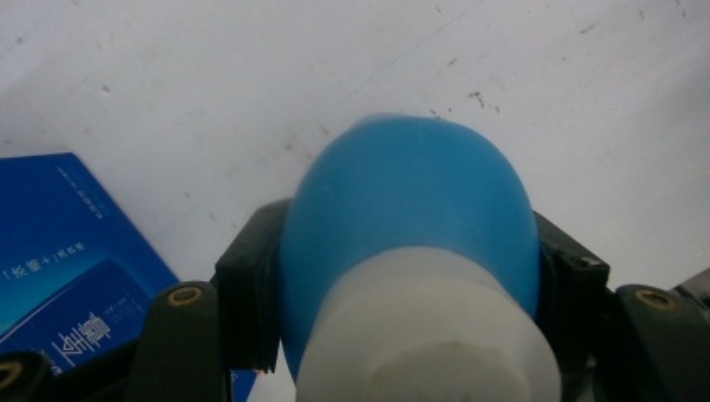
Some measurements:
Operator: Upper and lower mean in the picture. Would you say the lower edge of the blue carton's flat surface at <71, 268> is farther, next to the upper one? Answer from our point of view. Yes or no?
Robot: No.
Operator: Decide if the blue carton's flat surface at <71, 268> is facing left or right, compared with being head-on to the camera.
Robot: Right.
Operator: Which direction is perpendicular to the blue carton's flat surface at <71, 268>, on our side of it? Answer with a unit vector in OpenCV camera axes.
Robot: x=0.83, y=-0.54, z=-0.11
